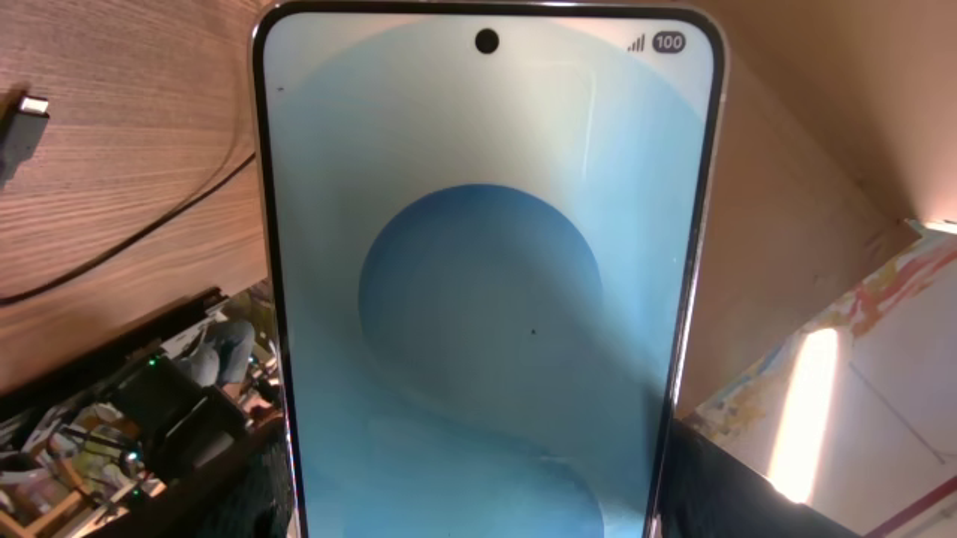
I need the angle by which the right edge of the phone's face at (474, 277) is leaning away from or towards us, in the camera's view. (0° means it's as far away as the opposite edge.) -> 0°
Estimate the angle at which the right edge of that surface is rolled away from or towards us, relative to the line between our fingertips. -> 0°
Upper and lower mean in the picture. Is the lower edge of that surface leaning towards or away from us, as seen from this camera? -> away
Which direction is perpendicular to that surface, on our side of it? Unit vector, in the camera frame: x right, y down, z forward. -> (0.00, 0.28, -0.96)
